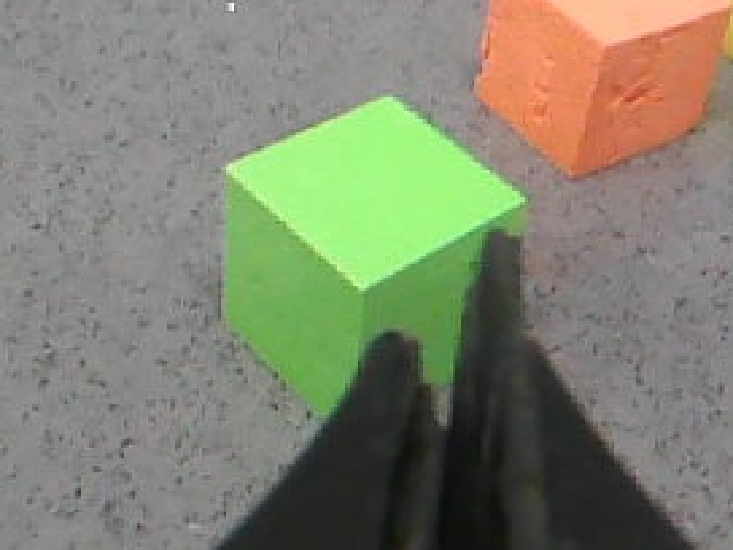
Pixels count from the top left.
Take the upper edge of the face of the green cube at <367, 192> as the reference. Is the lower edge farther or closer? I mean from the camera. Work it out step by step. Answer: Normal (right, down, forward): x=0.05, y=-0.71, z=-0.70
Result: Closer
